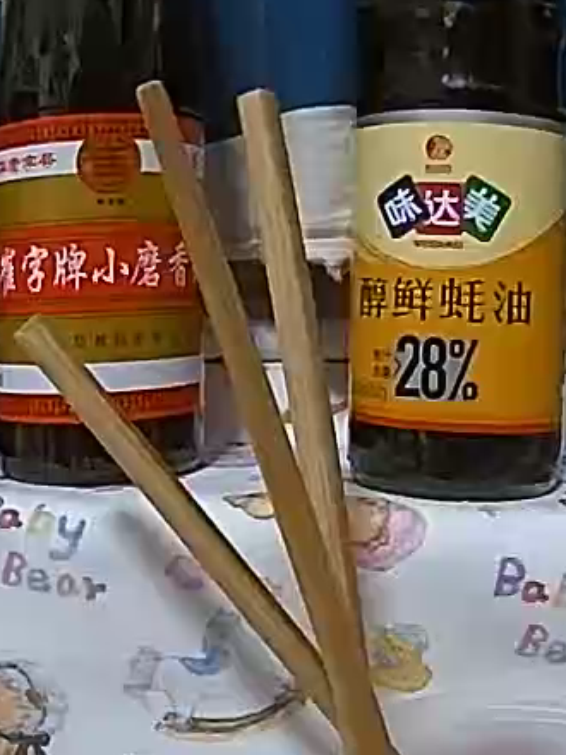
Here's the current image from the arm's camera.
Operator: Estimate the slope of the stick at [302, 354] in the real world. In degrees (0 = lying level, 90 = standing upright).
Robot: 79 degrees
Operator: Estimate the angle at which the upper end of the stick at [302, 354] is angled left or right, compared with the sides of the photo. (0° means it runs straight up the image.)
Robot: 10 degrees left
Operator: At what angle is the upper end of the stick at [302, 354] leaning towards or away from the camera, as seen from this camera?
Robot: 2 degrees away
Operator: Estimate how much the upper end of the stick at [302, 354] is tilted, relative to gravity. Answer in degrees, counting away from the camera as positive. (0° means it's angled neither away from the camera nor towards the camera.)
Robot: 3
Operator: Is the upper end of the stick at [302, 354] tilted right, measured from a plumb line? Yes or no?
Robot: no
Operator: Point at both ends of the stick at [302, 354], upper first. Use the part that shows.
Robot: [255, 90] and [348, 621]
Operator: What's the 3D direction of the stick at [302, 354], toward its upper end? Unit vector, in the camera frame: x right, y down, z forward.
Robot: x=-0.17, y=-0.98, z=0.02
